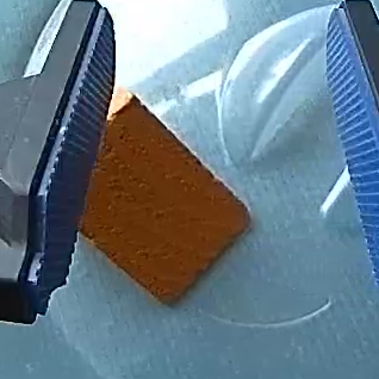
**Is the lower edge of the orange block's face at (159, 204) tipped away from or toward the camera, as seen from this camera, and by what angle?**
23 degrees away

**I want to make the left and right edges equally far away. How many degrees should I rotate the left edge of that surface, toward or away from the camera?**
turn it 22 degrees away from the camera

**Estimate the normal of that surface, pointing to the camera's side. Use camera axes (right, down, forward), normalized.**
x=0.39, y=0.34, z=-0.86

